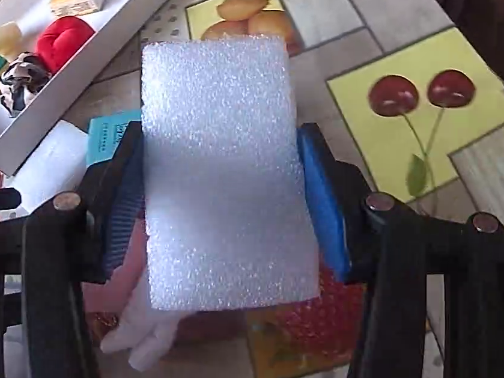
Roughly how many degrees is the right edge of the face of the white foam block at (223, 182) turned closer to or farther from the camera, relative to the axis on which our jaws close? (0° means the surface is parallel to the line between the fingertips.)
Closer to the camera by 4°
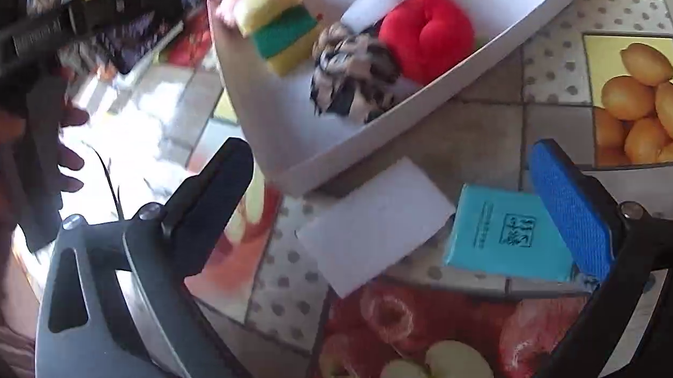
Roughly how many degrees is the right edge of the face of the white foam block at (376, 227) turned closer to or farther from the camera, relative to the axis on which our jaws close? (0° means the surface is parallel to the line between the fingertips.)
Closer to the camera by 12°
